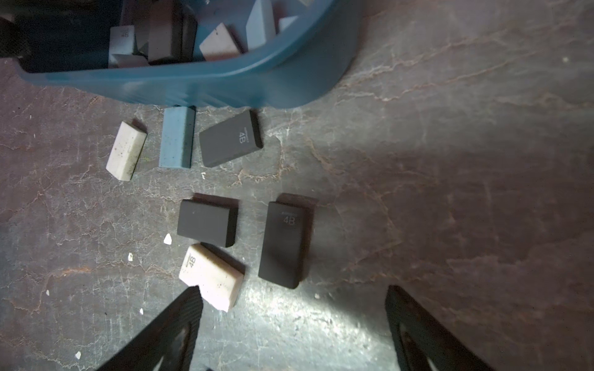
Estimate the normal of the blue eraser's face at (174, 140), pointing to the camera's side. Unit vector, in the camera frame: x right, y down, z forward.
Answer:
x=-0.34, y=-0.06, z=-0.94
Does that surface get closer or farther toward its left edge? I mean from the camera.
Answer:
Farther
